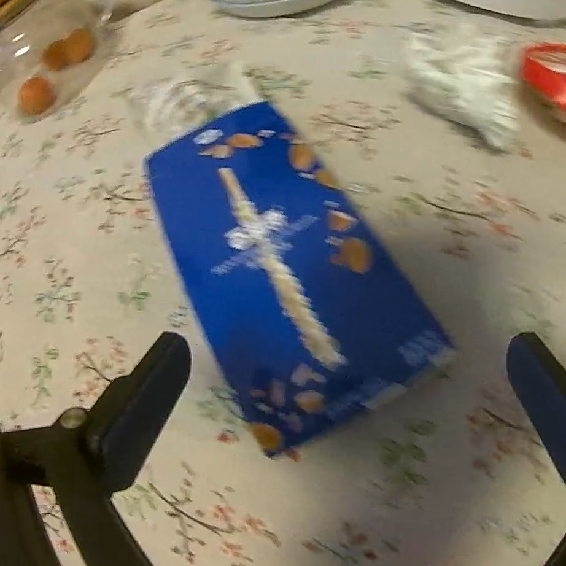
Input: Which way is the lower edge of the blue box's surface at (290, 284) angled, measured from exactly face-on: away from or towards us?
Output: towards
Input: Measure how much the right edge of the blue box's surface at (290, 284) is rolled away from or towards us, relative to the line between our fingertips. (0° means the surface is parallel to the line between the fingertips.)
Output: towards by 4°
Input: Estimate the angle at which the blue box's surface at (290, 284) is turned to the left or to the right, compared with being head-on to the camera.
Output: left by 12°
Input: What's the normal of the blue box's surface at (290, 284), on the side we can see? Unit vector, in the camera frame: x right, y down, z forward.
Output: [-0.21, -0.34, -0.92]
